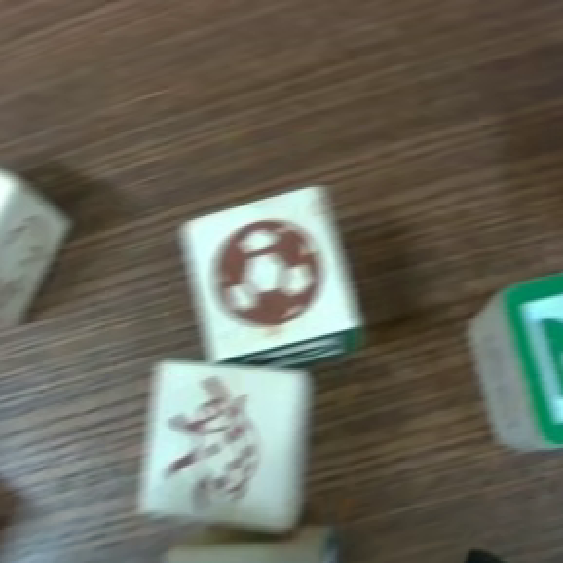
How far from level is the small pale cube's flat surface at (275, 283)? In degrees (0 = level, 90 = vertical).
0 degrees
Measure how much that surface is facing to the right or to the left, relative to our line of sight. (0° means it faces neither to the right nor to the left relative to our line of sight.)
7 degrees left
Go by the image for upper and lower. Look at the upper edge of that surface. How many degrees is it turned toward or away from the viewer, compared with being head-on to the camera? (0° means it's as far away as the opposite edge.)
15 degrees away
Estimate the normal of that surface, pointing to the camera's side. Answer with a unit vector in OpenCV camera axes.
(-0.11, -0.27, -0.96)
